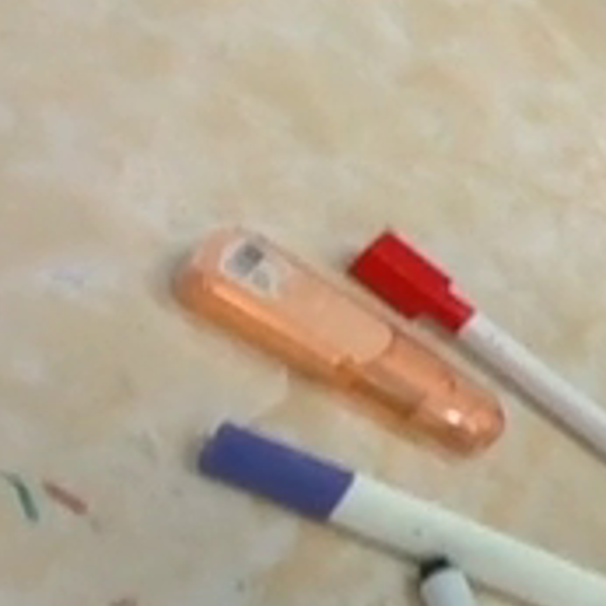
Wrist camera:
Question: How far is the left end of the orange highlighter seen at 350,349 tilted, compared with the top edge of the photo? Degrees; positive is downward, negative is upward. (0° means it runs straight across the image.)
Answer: -31

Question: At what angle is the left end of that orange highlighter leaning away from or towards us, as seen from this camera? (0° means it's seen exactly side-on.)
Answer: 7° towards us

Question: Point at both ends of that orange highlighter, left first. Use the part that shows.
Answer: 192,253 and 497,438

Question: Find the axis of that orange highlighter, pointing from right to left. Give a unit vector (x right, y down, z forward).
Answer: x=-0.81, y=-0.58, z=-0.08

